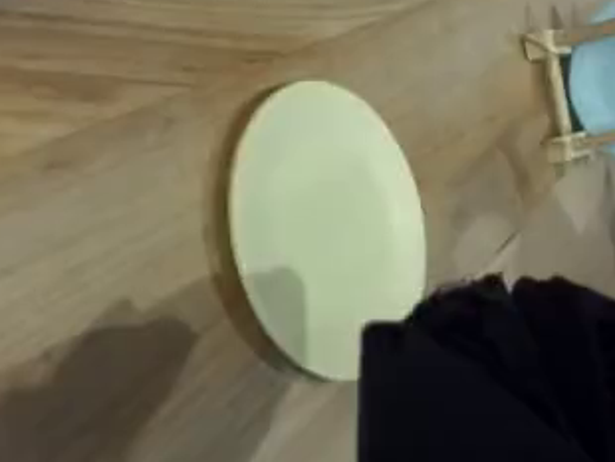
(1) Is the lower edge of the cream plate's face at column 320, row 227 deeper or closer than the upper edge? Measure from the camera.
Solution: closer
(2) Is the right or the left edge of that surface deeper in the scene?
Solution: right
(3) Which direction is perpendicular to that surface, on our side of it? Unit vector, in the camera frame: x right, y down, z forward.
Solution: [0.75, -0.11, -0.65]
